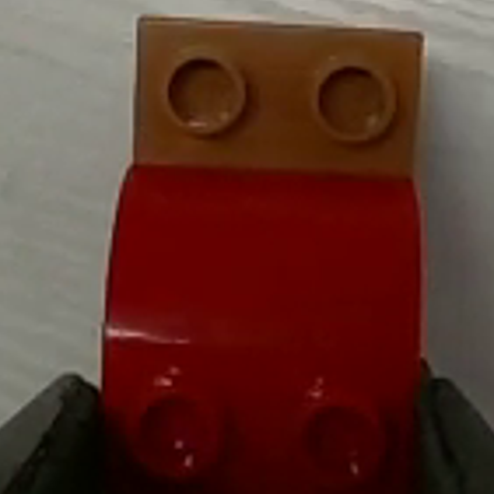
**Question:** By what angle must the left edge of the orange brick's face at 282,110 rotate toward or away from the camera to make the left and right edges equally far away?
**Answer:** Turn it 1 degree toward the camera.

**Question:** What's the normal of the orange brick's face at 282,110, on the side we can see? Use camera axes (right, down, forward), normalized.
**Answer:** x=-0.05, y=0.08, z=-1.00

